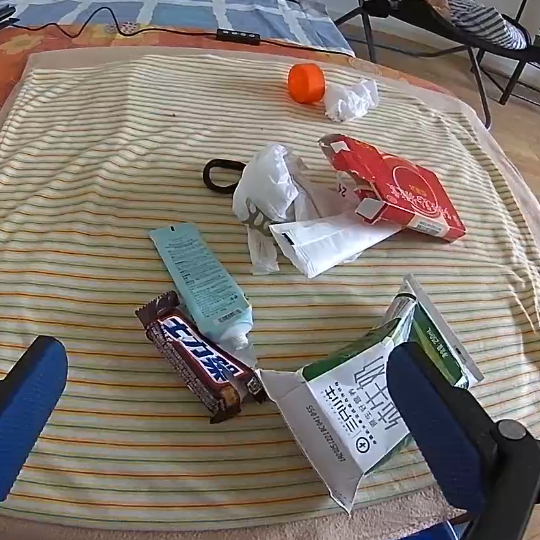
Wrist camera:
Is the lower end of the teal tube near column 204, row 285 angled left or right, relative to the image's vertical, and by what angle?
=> right by 30 degrees
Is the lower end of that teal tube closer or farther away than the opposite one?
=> closer
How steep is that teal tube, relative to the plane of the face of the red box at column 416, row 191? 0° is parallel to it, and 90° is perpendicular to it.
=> 16 degrees
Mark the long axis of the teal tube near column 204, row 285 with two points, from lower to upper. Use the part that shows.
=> column 241, row 349 and column 167, row 220
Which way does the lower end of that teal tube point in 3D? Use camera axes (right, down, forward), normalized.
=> x=0.50, y=0.69, z=-0.52
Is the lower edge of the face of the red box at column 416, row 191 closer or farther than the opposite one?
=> closer
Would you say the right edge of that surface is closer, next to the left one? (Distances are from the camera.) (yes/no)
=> no
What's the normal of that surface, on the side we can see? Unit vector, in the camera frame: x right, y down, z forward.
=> x=0.56, y=-0.50, z=-0.66
